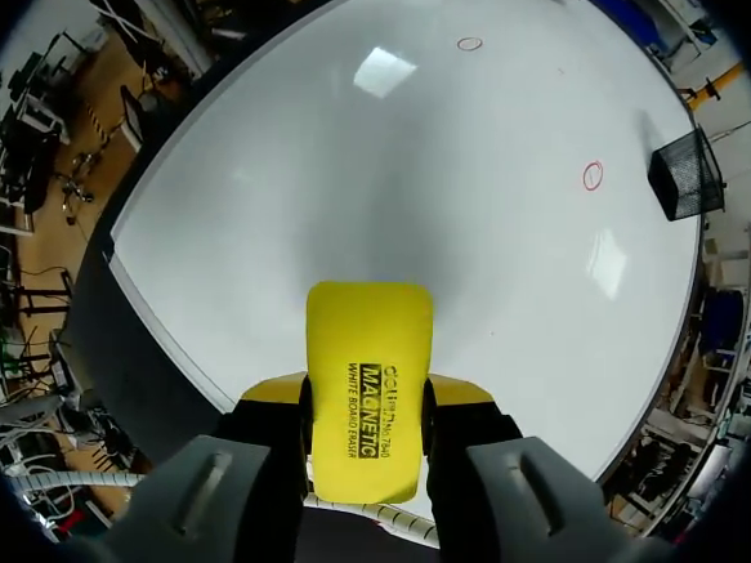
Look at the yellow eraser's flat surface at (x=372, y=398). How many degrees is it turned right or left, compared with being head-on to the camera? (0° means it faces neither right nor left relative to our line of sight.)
Right by 3°
